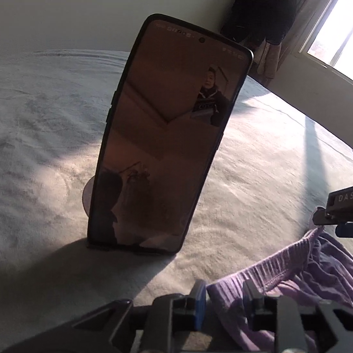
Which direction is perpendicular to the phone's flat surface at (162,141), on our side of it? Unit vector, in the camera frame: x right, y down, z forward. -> (0.19, 0.32, -0.93)
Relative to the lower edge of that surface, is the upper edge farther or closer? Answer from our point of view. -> Closer.
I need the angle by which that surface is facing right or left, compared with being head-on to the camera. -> 8 degrees right.
